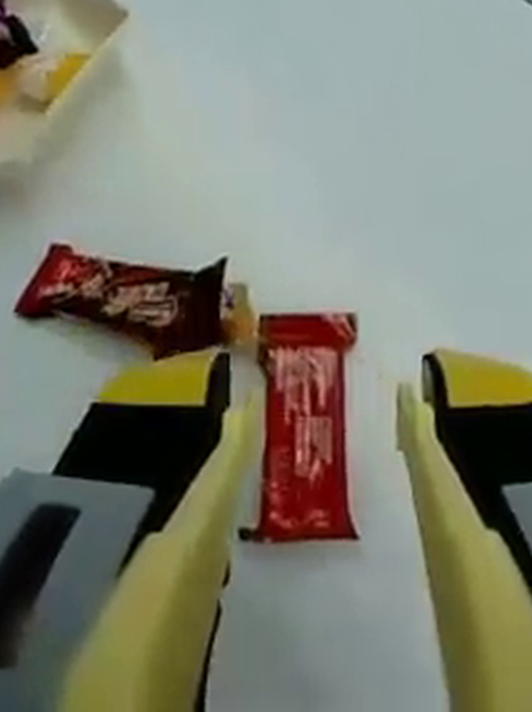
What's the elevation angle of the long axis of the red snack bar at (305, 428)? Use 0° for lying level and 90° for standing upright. 1 deg.
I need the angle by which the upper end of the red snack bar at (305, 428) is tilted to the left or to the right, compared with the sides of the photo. 2 deg right.
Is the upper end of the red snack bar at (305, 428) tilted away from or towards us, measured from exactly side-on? Away.
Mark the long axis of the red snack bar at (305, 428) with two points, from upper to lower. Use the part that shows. (309, 311) and (301, 544)
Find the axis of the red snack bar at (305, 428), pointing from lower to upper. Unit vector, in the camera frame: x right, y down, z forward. (0.08, -0.93, 0.36)
